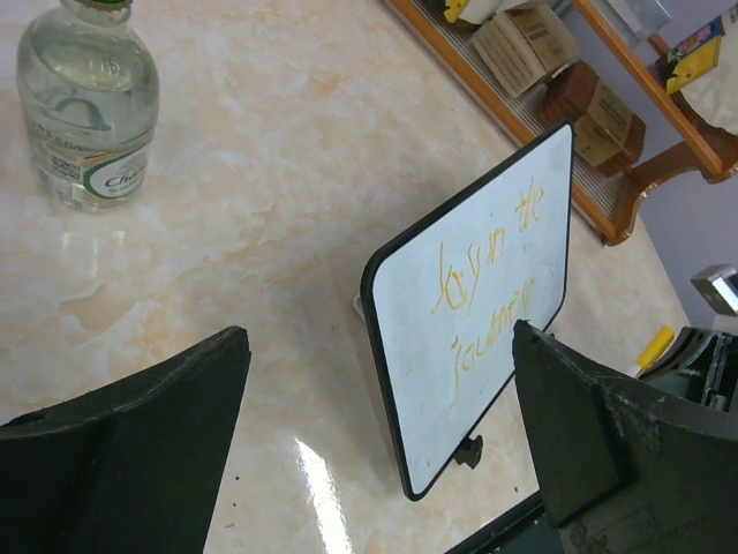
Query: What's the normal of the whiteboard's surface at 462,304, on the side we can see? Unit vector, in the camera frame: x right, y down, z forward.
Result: [0.75, 0.23, -0.63]
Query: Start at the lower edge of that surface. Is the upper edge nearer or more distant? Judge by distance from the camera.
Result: Nearer
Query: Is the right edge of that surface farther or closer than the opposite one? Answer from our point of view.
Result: Farther
